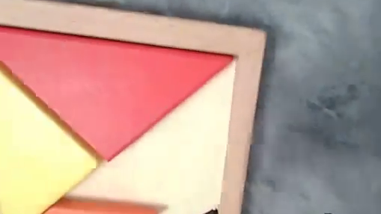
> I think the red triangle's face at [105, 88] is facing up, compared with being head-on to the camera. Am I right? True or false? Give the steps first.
Normal (right, down, forward): x=-0.13, y=0.27, z=-0.96
Result: False
